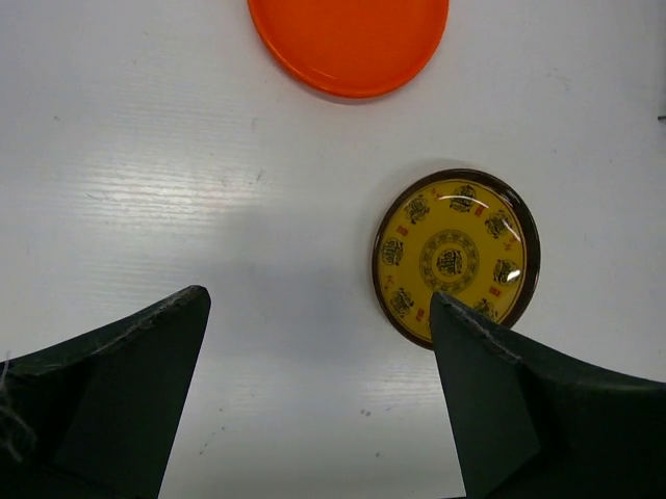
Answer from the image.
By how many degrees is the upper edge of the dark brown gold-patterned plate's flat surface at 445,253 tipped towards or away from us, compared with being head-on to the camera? 6° towards us
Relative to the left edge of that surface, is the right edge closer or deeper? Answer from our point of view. deeper
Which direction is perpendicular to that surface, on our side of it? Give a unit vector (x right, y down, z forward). x=0.21, y=0.08, z=-0.97
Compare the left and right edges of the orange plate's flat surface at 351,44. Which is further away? the right edge
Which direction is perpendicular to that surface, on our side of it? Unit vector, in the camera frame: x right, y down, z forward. x=0.21, y=0.04, z=-0.98
